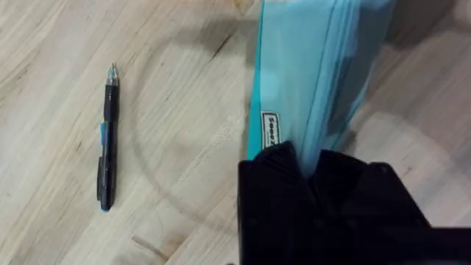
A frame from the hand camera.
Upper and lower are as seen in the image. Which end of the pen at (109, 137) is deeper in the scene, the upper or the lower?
Lower
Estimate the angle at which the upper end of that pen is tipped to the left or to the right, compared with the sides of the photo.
4 deg right
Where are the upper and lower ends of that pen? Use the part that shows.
(114, 63) and (104, 211)
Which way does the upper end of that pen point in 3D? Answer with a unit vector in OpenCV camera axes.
(0.14, -0.98, -0.16)
